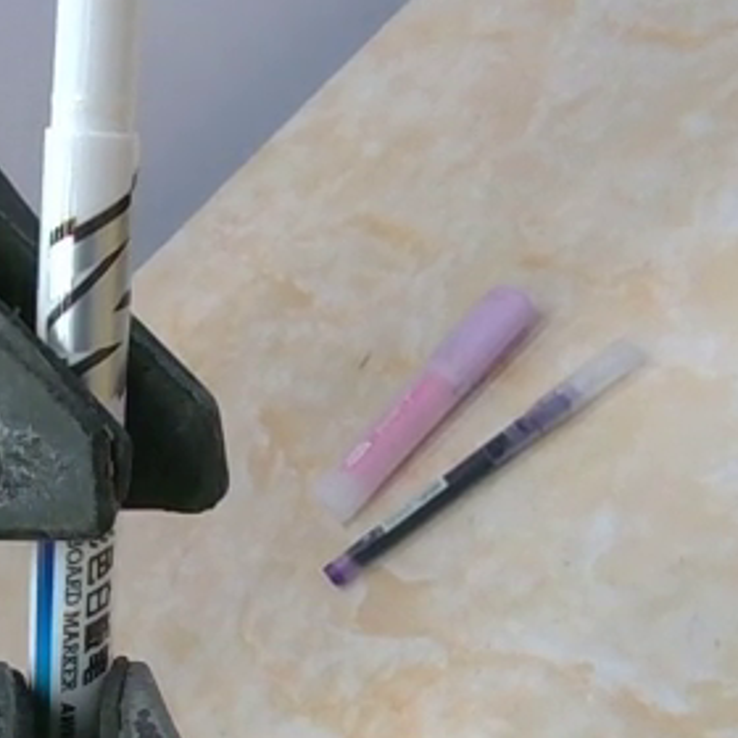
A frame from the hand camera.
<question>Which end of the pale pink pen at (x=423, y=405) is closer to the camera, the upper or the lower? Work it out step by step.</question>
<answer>Ends: lower (x=328, y=511); upper (x=523, y=293)
Axis, upper to lower (right, down, forward): (-0.65, 0.74, -0.18)
Result: the lower end</answer>
